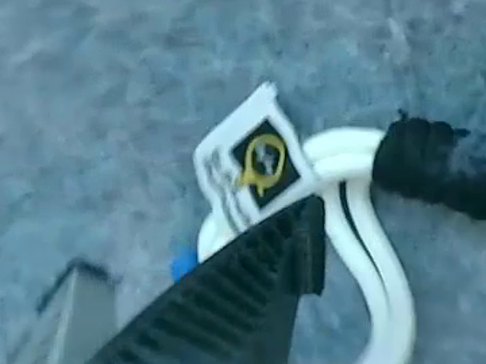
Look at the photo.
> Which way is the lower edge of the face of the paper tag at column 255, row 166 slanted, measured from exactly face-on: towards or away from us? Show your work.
Normal (right, down, forward): [-0.47, 0.30, -0.83]
Result: away from us
